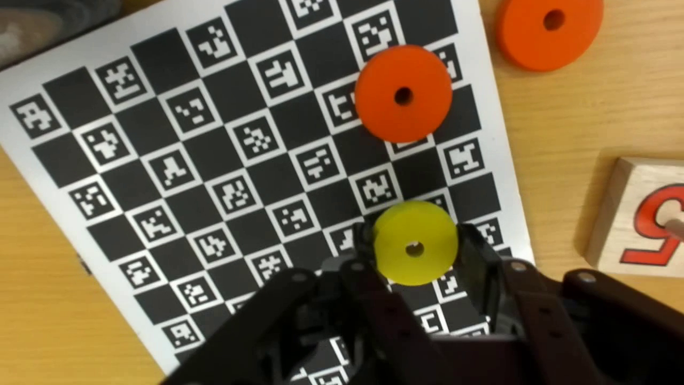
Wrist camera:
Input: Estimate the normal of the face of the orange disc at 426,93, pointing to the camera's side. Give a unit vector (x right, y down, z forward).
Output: [-0.01, 0.35, -0.94]
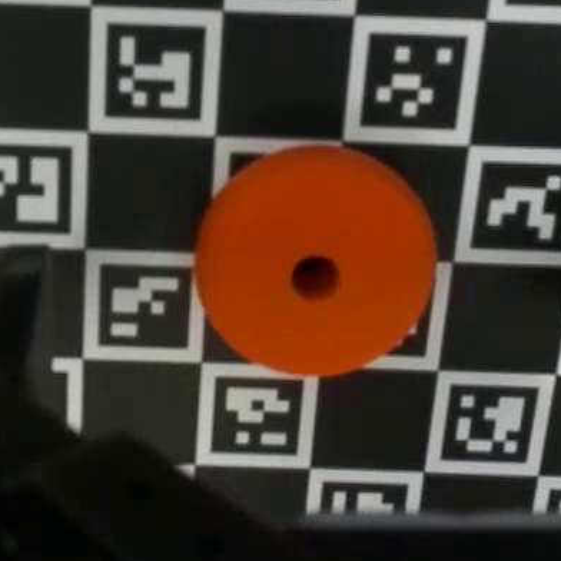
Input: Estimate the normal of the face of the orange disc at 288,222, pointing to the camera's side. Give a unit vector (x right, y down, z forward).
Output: [0.13, 0.38, -0.92]
